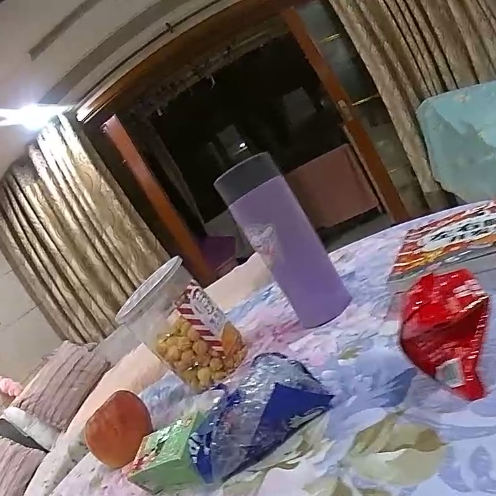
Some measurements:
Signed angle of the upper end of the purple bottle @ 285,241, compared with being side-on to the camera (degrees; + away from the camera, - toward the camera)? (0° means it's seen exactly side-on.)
-8
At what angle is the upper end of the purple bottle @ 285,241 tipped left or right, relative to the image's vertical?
31° left
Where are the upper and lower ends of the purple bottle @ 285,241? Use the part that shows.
238,164 and 332,319
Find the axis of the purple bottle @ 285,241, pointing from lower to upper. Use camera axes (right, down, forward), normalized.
x=-0.54, y=-0.84, z=-0.09
